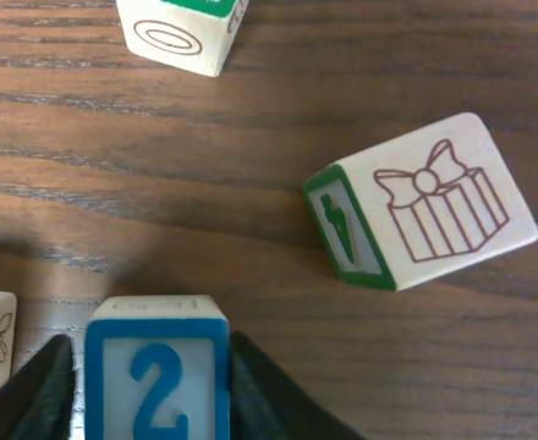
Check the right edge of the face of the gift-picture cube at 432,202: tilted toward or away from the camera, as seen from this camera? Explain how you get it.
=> Normal (right, down, forward): x=0.19, y=-0.11, z=-0.98
Result: Away.
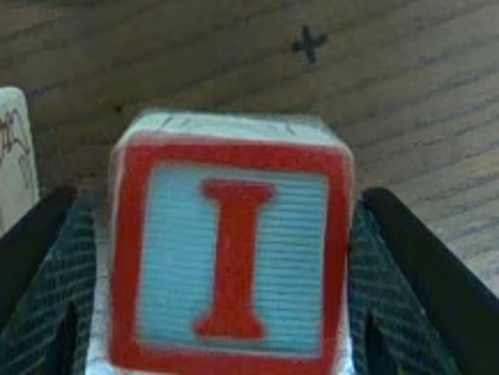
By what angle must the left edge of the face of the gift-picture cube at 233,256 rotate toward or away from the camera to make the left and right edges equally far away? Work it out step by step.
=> Normal (right, down, forward): x=0.05, y=0.21, z=-0.98
Result: Turn it 2° away from the camera.
